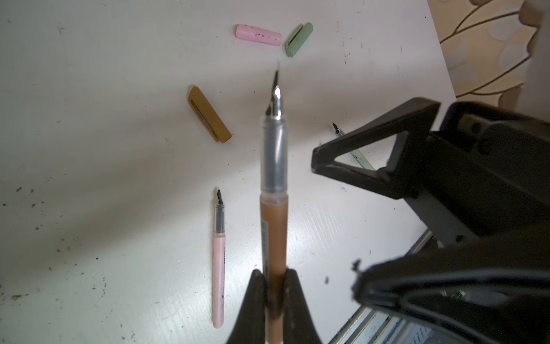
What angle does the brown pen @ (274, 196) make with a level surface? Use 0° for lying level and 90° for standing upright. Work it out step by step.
Ends: upper (274, 70); lower (274, 343)
Axis, lower to upper (right, down, forward): x=0.00, y=-0.96, z=-0.28
Up: x=0.43, y=-0.10, z=-0.90
Result: 20°
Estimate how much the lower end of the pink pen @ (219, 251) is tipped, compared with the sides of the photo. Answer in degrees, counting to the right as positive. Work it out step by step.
Ends: lower (217, 328); upper (220, 189)
Result: -1
